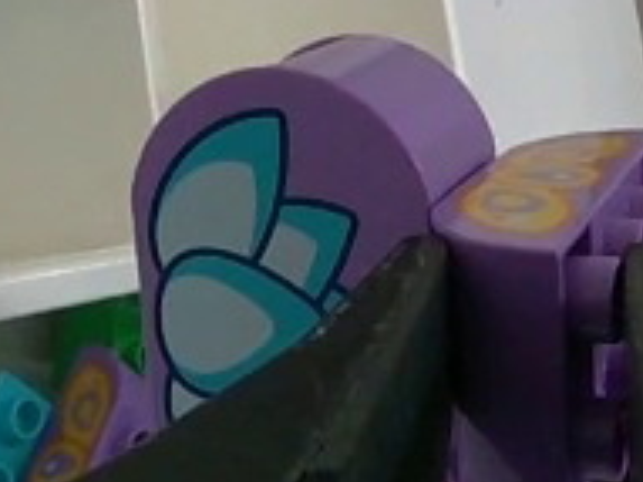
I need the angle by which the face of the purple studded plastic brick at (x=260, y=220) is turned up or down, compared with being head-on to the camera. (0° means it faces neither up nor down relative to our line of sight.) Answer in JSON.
{"direction": "down", "degrees": 10}
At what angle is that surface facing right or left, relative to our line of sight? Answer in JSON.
{"direction": "left", "degrees": 29}
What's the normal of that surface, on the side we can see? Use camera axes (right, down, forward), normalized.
x=-0.45, y=0.17, z=-0.88
